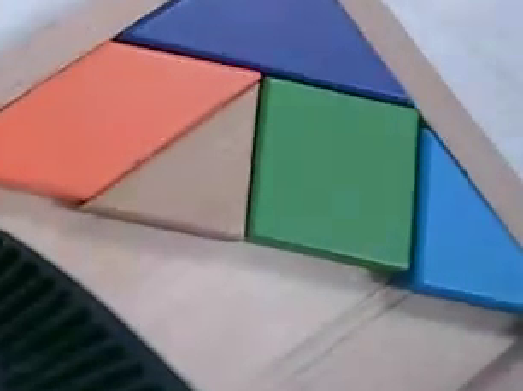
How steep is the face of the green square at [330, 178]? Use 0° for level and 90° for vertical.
0°

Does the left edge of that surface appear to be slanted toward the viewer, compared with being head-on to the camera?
yes

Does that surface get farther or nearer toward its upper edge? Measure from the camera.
farther

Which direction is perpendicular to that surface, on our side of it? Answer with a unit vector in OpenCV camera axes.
(0.41, -0.12, -0.90)

